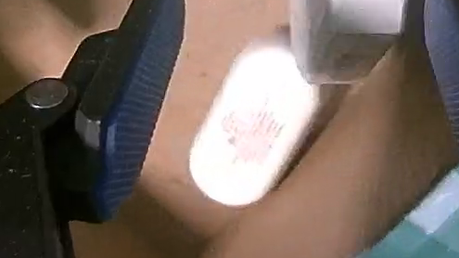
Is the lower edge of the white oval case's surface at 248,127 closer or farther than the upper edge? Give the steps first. Normal (right, down, forward): (-0.30, 0.33, -0.89)
Result: Farther.
